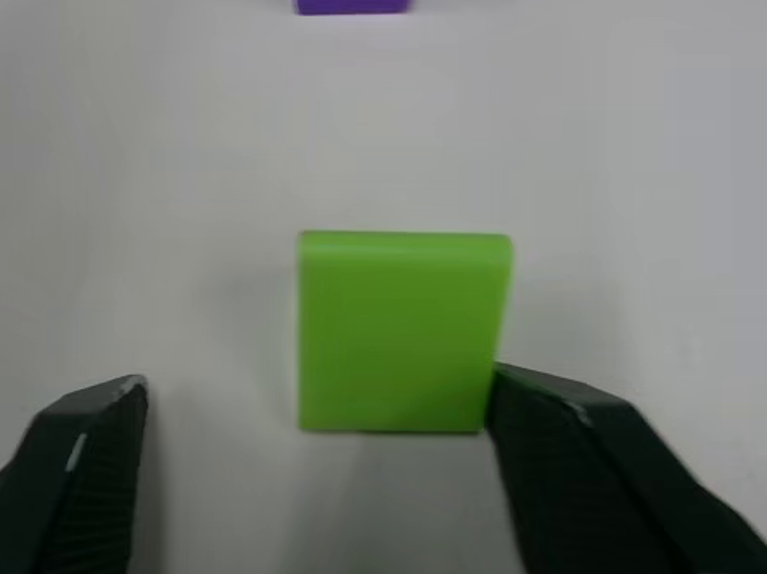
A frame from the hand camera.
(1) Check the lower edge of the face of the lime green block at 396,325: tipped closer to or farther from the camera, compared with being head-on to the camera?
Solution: Farther
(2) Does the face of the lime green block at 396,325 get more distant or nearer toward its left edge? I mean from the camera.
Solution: Nearer
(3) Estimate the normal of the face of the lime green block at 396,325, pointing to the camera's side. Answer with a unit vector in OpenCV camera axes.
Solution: (0.12, 0.46, -0.88)
